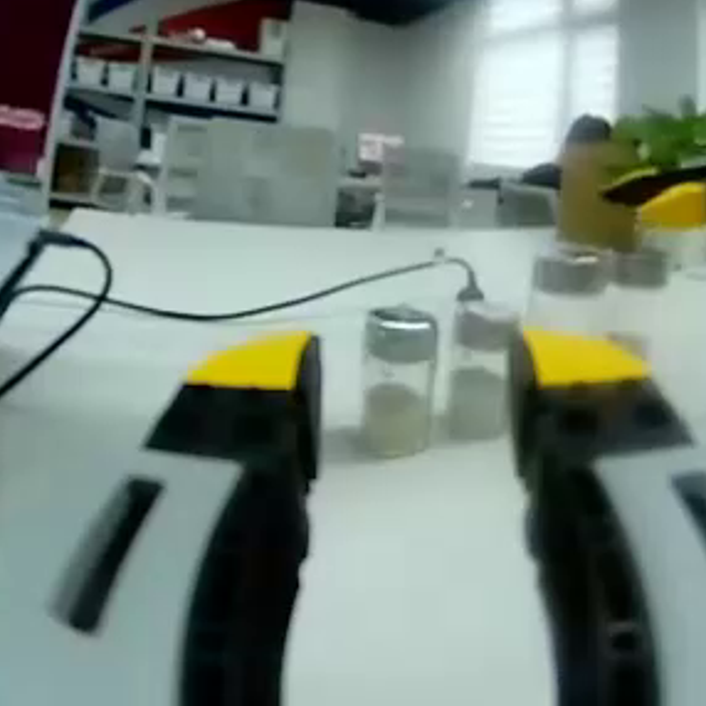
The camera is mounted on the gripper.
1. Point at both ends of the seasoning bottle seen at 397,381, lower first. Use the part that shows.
394,456 and 399,307
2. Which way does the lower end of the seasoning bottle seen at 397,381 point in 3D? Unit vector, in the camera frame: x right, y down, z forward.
[-0.02, 0.93, 0.36]
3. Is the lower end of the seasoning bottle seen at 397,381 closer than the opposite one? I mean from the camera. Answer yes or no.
no
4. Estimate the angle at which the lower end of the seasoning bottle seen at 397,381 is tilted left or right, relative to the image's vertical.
left by 2°
